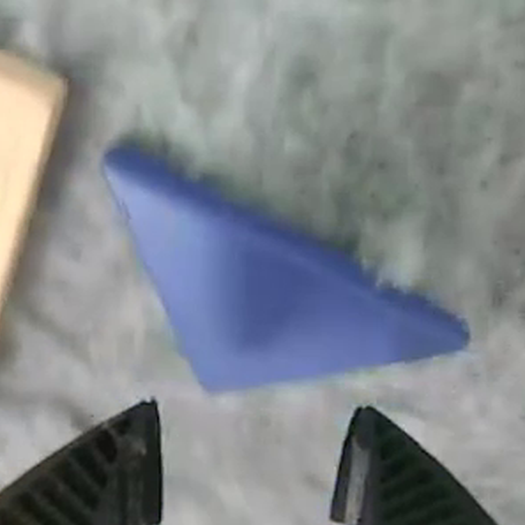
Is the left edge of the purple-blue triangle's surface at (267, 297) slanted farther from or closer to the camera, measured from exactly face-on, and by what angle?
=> 2 degrees farther
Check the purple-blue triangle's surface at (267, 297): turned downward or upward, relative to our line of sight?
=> down
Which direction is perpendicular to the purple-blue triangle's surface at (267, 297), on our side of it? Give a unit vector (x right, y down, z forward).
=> (-0.03, 0.54, -0.84)
